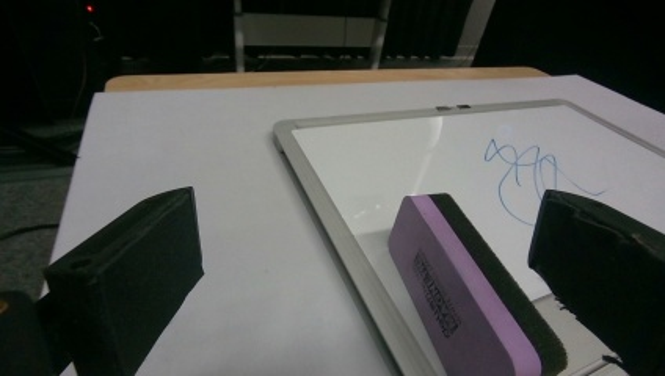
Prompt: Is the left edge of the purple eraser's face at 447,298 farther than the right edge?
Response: Yes.

